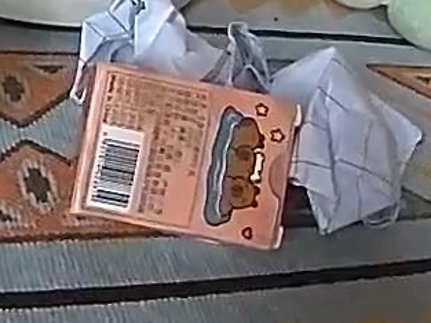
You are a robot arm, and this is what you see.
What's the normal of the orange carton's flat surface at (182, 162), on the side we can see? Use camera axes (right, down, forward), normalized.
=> x=0.27, y=-0.04, z=-0.96
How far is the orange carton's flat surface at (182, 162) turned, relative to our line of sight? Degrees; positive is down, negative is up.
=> -2
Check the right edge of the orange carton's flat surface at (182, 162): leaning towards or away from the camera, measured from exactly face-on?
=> Away from the camera
